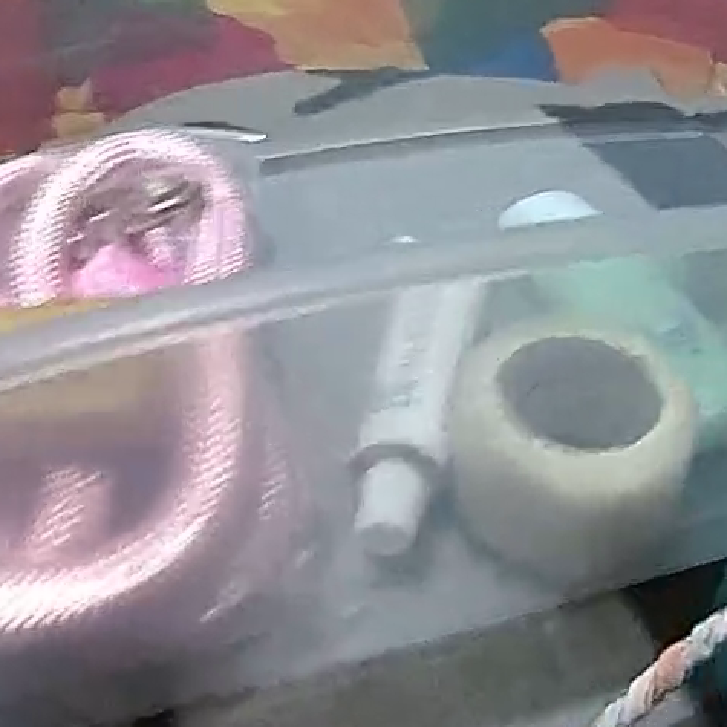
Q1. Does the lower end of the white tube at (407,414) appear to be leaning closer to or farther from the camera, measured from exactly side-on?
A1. Farther.

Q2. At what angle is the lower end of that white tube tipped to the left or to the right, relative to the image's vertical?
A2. Left by 12°.

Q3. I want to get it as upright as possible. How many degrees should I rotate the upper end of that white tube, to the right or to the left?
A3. Turn it left by 10°.

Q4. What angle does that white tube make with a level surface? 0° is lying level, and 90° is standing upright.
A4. 80°.

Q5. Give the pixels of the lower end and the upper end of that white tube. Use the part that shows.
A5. (378,557) and (440,272)

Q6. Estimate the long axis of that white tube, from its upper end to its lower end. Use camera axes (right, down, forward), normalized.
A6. (-0.12, 0.73, 0.68)

